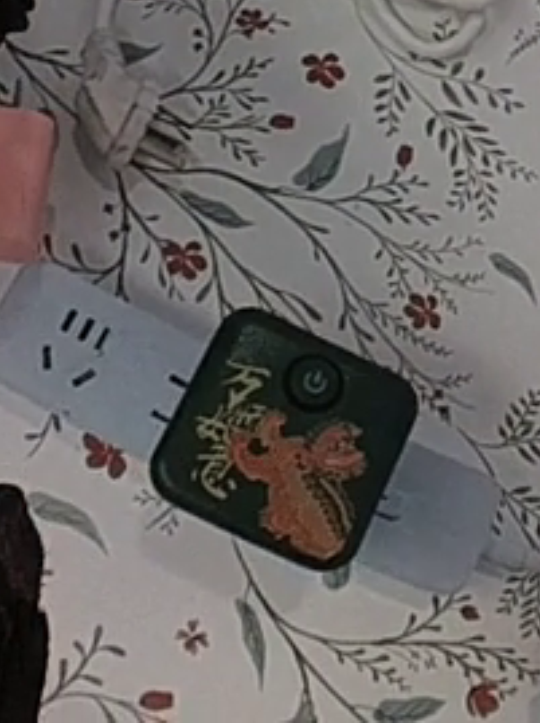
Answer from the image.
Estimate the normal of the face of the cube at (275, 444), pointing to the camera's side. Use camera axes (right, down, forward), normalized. [0.06, -0.18, -0.98]
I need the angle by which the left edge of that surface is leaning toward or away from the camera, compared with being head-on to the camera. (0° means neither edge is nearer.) 4° toward the camera
